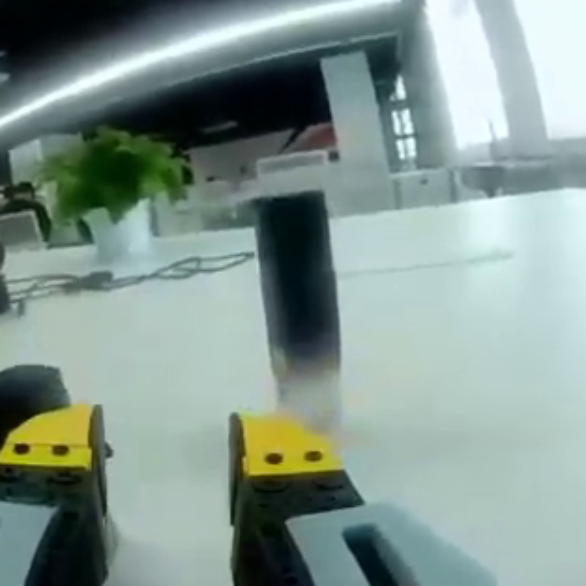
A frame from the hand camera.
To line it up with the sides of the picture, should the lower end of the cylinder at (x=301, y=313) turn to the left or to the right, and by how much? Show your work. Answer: Ends: lower (x=313, y=431); upper (x=282, y=195)
Result: turn it to the left by 7°
